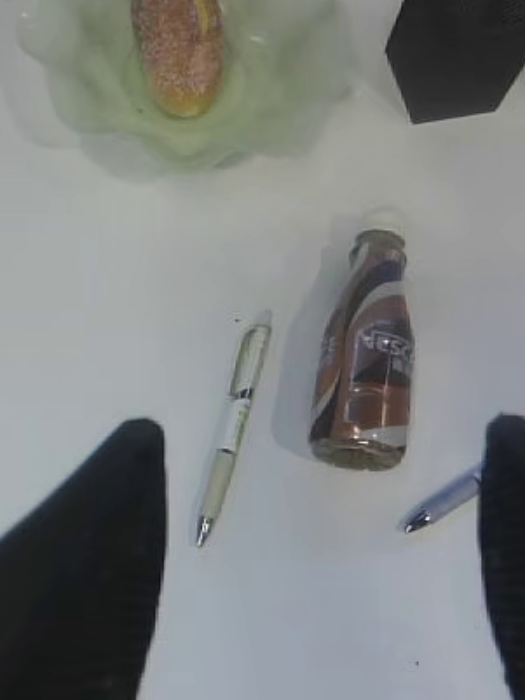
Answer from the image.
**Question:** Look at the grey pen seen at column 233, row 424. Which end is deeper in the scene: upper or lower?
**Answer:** the upper end

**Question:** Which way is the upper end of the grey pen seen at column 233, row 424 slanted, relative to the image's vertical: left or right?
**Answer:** right

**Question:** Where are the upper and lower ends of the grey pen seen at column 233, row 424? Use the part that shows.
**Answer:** column 263, row 309 and column 202, row 547

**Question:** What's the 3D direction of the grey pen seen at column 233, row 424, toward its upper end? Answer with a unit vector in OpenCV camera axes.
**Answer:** x=0.23, y=-0.91, z=0.35

